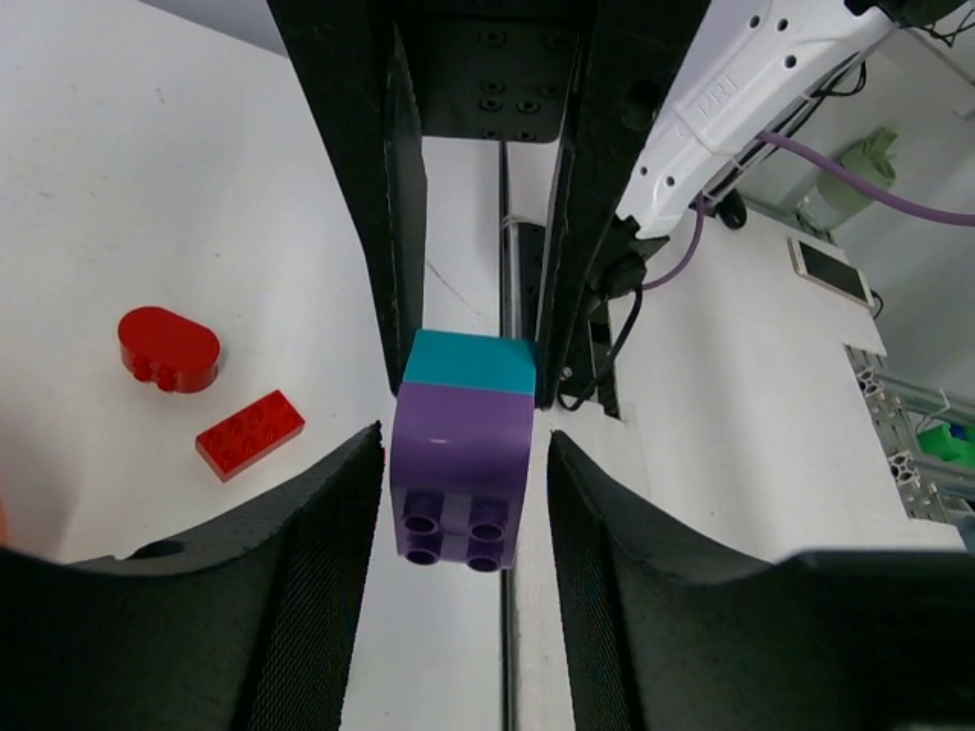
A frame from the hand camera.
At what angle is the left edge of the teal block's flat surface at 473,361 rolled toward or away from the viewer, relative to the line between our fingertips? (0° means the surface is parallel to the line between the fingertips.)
toward by 4°

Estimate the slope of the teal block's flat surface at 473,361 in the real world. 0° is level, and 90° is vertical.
23°

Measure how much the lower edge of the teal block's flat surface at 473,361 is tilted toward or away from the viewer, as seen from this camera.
toward by 43°

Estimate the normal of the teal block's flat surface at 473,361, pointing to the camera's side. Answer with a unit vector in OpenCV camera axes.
(0.07, -0.67, -0.74)

